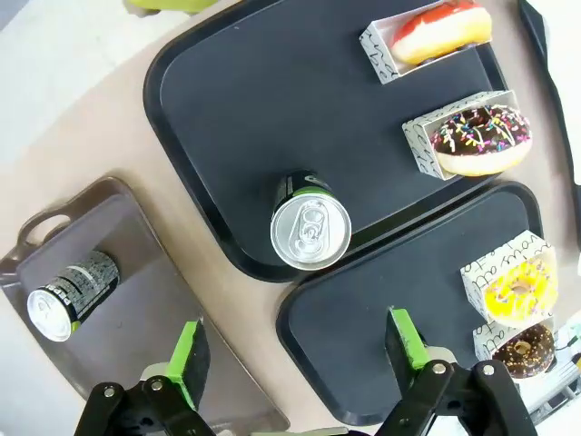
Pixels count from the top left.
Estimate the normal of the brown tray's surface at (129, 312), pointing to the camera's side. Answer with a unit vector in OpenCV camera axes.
[0.01, 0.28, -0.96]

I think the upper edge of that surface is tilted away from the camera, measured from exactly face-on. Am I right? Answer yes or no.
No.

